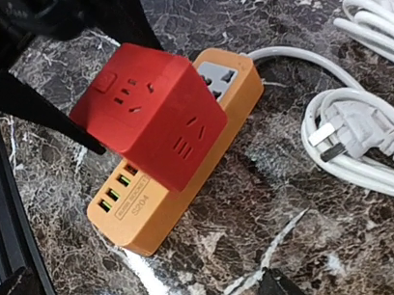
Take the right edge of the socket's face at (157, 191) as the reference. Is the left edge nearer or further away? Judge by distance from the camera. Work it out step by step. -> Normal (right, down, forward): (-0.33, -0.44, -0.83)
Result: further away
